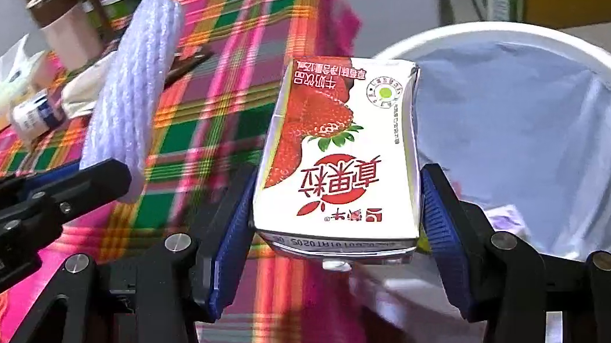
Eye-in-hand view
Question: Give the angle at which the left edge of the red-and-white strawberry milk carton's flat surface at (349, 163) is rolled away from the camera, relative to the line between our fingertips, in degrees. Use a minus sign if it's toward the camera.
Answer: 0

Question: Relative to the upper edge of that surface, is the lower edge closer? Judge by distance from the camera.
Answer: yep

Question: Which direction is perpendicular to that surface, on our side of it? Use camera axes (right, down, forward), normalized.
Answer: (-0.07, -0.45, -0.89)

